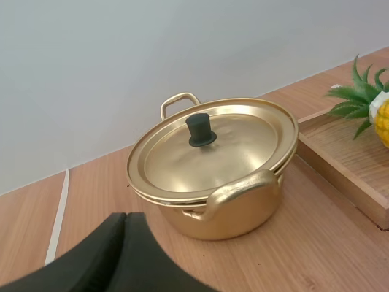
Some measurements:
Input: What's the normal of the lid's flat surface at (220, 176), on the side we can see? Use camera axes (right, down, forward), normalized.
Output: x=-0.29, y=-0.81, z=-0.51
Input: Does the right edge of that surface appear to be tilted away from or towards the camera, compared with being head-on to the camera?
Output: Towards.
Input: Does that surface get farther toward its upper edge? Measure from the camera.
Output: Yes.
